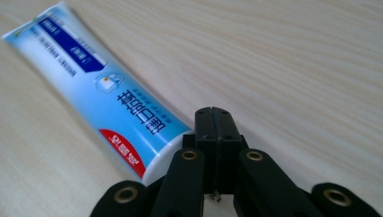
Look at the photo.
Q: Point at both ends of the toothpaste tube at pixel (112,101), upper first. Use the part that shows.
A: (31,19) and (174,164)
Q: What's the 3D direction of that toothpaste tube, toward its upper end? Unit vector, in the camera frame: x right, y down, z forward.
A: [-0.72, -0.62, 0.31]
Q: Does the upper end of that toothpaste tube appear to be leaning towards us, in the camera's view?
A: no
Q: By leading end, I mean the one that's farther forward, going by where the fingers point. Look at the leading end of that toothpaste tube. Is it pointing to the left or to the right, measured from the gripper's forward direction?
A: left
